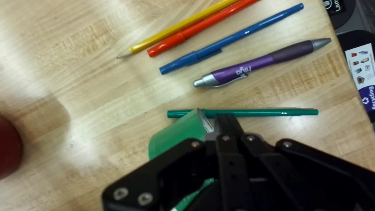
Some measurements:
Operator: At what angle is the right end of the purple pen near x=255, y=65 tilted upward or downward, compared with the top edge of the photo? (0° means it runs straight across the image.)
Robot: 20° upward
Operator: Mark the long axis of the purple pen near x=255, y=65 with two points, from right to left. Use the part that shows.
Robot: x=330, y=38 and x=194, y=87
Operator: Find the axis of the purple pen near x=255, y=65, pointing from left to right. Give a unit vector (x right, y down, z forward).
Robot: x=0.94, y=-0.33, z=-0.10
